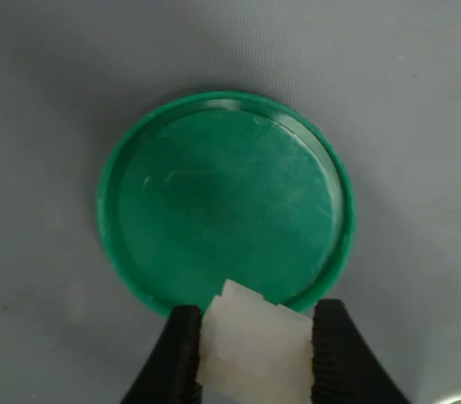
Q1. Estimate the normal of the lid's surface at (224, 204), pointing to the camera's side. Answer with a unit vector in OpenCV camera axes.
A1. [-0.07, 0.37, -0.92]

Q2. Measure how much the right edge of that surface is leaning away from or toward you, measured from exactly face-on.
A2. 5 degrees toward.

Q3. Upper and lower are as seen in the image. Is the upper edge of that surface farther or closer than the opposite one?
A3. Closer.

